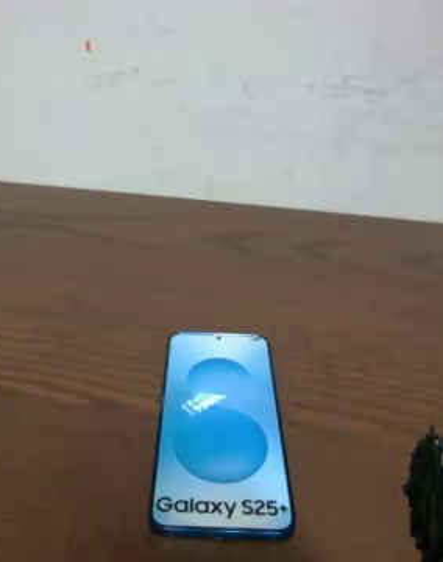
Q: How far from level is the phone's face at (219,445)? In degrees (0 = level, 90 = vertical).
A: 1°
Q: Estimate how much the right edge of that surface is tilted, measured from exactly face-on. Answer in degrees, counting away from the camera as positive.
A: 5
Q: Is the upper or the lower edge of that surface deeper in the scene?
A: the upper edge
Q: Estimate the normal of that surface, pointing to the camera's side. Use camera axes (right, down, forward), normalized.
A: [0.06, -0.85, -0.53]
